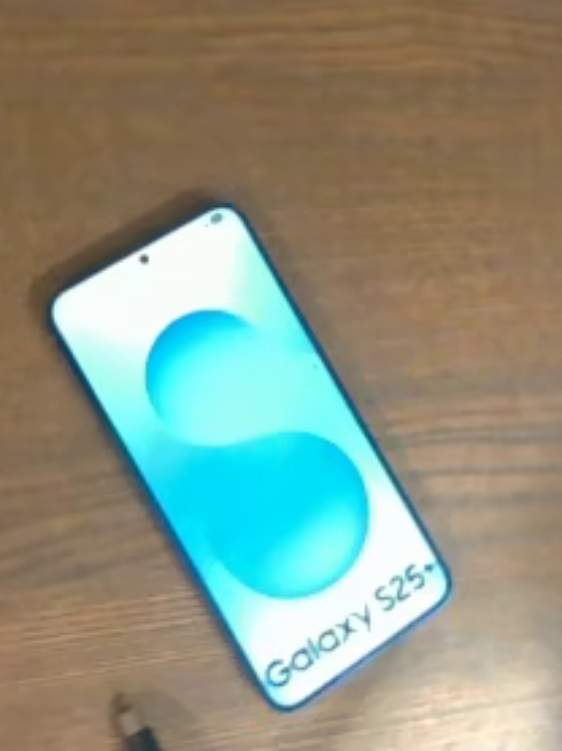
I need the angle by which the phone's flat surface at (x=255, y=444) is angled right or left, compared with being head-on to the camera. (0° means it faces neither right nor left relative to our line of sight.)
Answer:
12 degrees right.
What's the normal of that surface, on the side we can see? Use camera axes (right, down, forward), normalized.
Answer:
[0.24, 0.00, -0.97]
